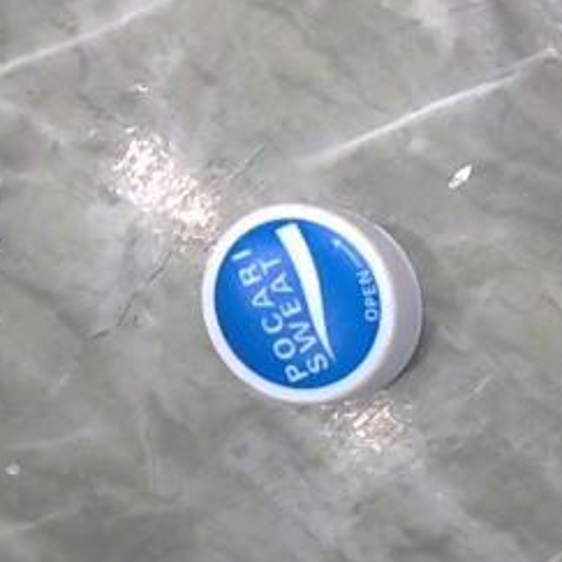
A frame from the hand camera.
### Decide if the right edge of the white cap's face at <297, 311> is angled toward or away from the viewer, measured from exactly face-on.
Toward the viewer

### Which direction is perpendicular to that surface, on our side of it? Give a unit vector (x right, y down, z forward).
[-0.31, -0.02, -0.95]

